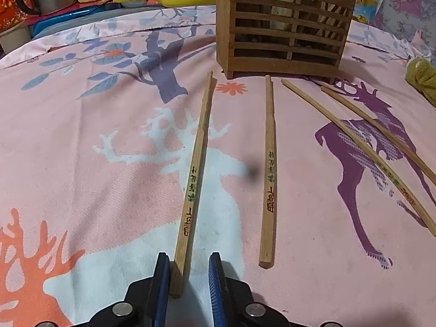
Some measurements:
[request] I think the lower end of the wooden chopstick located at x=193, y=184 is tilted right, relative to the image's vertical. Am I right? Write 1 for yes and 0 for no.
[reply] 0
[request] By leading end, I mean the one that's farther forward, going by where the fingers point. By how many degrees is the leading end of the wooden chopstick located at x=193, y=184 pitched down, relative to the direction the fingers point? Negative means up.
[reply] -39
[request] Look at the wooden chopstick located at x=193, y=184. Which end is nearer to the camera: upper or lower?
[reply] the lower end
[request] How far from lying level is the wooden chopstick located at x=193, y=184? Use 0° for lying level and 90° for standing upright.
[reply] 0 degrees
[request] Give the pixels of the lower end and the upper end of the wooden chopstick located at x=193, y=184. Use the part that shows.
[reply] x=175, y=297 and x=212, y=71
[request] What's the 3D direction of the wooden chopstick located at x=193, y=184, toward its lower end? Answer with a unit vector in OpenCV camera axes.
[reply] [-0.06, 0.72, -0.69]
